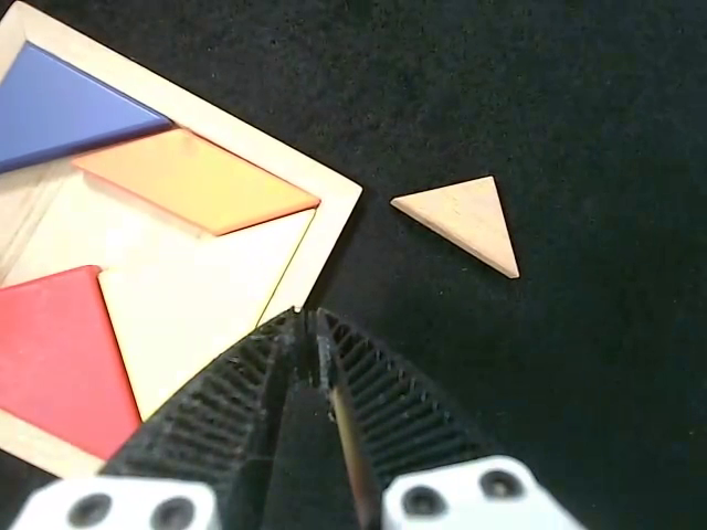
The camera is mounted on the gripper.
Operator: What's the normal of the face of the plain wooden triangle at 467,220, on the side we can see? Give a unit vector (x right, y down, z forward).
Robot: [0.08, 0.00, -1.00]
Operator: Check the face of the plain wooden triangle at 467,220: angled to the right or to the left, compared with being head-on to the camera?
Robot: To the right.
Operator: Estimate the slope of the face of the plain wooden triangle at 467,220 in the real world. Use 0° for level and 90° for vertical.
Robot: 4°.
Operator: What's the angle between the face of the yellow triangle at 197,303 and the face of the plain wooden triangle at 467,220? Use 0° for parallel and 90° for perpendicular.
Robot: 3°.
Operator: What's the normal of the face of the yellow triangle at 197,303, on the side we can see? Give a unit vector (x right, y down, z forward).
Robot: [0.08, -0.05, -1.00]
